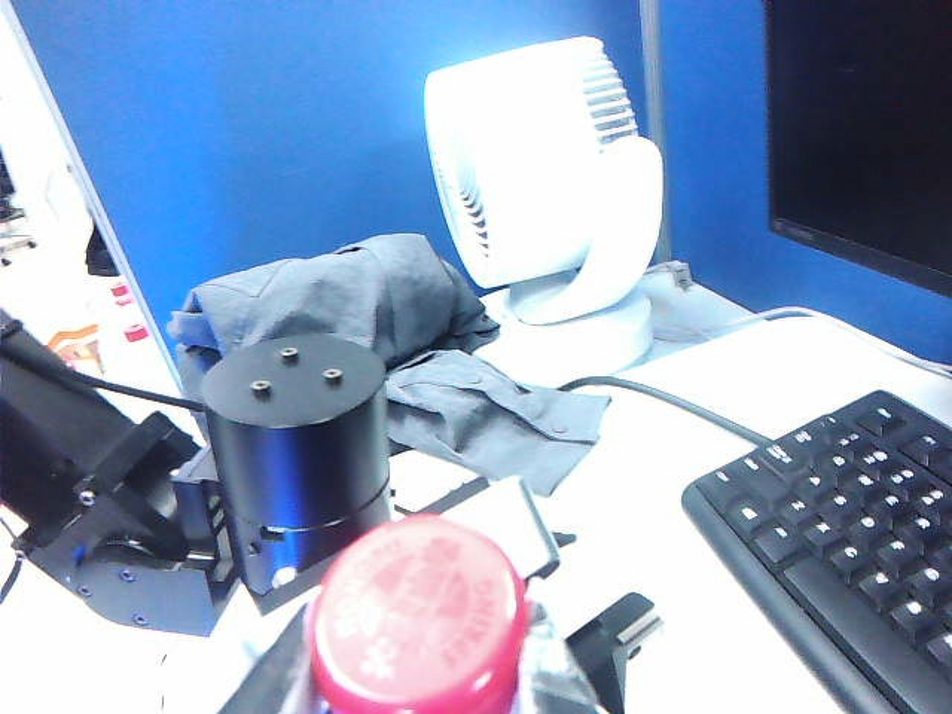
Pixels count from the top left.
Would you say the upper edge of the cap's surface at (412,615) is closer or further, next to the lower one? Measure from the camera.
further
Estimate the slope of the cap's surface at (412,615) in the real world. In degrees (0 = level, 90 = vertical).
11°
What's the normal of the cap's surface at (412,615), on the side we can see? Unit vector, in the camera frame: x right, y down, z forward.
x=-0.01, y=-0.79, z=-0.61
